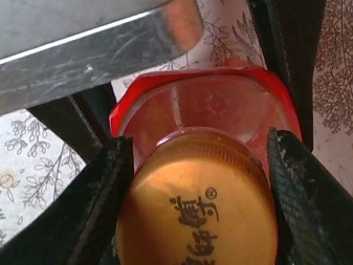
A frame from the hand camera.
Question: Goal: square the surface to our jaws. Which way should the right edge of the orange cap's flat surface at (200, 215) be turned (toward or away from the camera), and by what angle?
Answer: turn it 4° away from the camera

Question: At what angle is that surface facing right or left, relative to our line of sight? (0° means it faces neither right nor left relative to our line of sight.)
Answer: 4° left

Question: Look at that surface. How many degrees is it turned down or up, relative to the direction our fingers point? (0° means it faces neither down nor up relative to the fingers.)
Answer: 24° up

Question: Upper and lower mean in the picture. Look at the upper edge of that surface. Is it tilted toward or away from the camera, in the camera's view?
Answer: toward

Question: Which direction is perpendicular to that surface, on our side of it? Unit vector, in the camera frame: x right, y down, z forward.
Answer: [-0.11, 0.31, -0.94]

